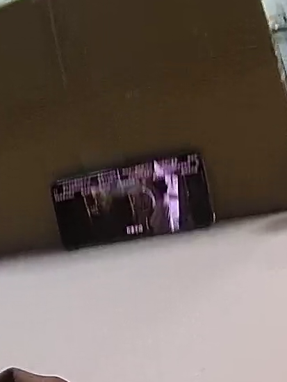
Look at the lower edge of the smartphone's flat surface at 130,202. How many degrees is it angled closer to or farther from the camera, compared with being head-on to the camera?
0°.

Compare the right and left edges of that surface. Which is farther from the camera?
Left.

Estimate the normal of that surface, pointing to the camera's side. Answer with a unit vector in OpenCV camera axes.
[-0.22, -0.02, -0.98]

